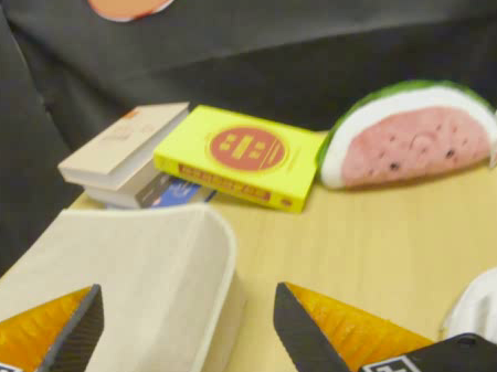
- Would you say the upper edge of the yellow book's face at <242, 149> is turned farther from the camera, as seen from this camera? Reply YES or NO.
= YES
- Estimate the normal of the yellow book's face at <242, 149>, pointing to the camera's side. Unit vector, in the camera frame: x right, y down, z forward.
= (0.01, -0.65, -0.76)
